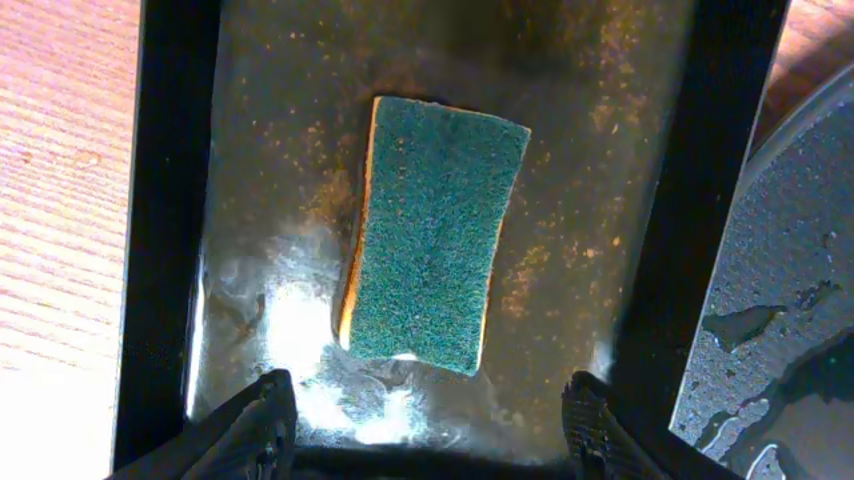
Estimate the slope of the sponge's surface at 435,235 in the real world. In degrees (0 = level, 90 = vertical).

1 degree.

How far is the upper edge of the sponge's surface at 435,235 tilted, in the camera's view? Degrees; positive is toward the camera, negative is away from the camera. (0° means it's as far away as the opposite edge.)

10

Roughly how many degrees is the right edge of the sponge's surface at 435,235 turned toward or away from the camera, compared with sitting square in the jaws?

5 degrees away.

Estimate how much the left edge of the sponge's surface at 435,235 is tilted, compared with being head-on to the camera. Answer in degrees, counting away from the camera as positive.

-5

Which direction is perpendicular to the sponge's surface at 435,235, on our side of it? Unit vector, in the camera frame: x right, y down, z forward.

(0.07, 0.18, -0.98)

